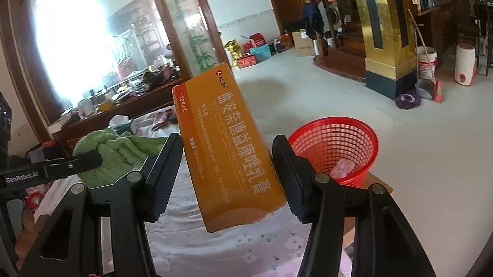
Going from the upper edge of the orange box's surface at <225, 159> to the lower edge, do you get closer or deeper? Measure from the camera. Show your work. Normal (right, down, forward): x=-0.17, y=-0.47, z=-0.87
Result: Closer
